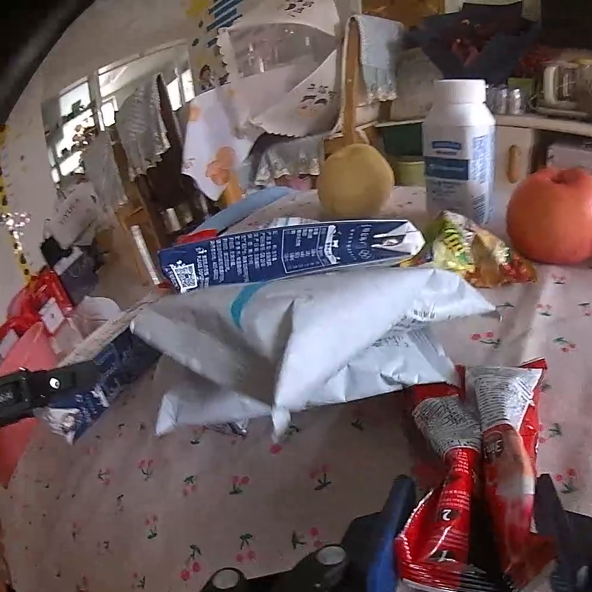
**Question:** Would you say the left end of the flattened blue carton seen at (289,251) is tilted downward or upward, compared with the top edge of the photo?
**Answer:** downward

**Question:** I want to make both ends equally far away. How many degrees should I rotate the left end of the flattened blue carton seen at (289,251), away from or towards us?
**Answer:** turn it 9° away from us

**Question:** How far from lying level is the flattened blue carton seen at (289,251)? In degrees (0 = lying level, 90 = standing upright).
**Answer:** 16°

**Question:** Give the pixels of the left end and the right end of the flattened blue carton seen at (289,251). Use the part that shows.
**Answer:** (160,278) and (424,240)

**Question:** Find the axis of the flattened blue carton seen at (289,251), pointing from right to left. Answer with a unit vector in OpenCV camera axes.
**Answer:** x=-0.98, y=0.14, z=-0.14

